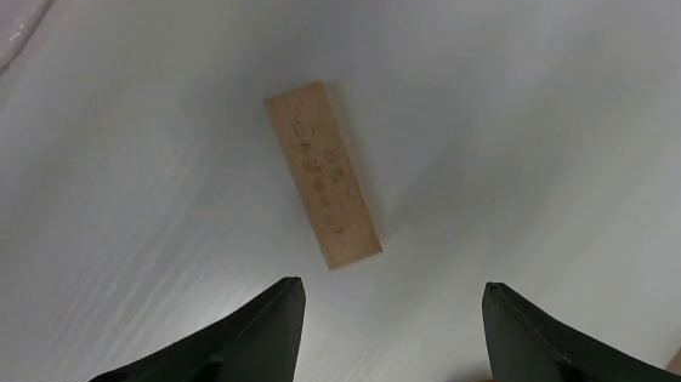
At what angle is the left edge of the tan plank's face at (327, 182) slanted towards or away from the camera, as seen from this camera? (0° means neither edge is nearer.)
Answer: 3° away
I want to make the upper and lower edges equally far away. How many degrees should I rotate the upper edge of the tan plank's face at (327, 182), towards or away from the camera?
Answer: Turn it 5° away from the camera
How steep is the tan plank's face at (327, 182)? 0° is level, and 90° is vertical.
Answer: 4°
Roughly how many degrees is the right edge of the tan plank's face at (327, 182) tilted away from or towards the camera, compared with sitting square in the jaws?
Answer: 5° away
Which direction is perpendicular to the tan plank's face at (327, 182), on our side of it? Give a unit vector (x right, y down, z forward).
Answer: [-0.02, 0.10, -1.00]
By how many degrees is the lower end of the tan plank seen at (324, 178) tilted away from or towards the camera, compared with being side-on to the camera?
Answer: 3° away
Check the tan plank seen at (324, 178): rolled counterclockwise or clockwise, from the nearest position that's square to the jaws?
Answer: Counterclockwise
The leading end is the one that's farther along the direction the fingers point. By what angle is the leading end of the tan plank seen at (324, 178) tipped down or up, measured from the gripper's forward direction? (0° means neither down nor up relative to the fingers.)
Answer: 53° up
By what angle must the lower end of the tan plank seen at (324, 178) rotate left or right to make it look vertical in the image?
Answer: Turn it 18° left
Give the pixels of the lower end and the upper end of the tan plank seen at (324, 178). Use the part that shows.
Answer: (353, 262) and (295, 89)
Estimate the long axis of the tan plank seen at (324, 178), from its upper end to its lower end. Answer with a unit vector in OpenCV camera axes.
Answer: [0.31, 0.95, 0.09]
